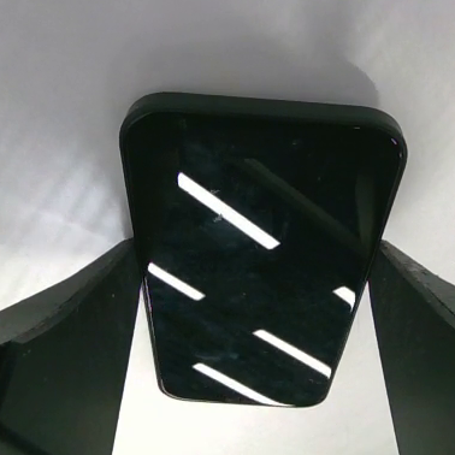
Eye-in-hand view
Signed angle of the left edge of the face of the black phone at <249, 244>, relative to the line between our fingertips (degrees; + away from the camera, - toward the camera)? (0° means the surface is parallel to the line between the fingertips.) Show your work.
Normal (right, down, forward): (-0.03, 0.68, -0.73)
Line between the fingertips: (1.00, 0.00, -0.07)
Result: -1
